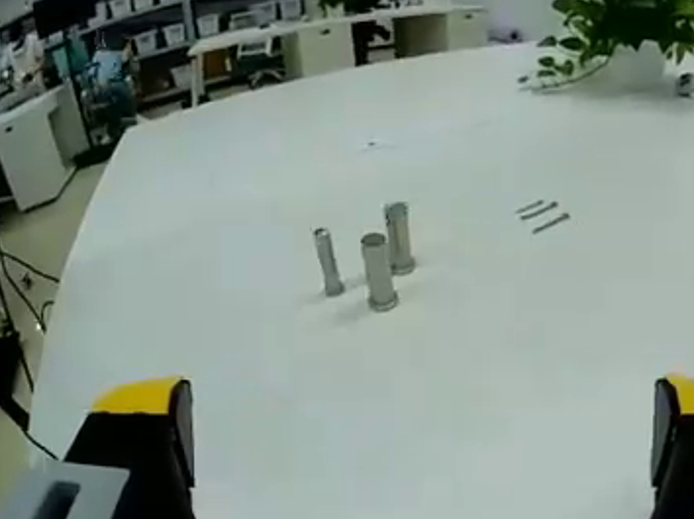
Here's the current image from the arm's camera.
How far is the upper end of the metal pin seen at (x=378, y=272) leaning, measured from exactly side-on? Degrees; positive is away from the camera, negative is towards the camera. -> -39
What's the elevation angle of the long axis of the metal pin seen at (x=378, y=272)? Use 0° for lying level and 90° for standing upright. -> 89°
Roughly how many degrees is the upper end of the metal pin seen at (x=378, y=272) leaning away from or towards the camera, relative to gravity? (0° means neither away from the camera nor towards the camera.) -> 1° away
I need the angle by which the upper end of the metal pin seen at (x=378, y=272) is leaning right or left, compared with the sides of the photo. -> 8° left
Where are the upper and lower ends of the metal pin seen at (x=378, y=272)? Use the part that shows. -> (x=372, y=233) and (x=384, y=310)
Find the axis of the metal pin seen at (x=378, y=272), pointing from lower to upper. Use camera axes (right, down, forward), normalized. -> [-0.15, -0.79, -0.59]
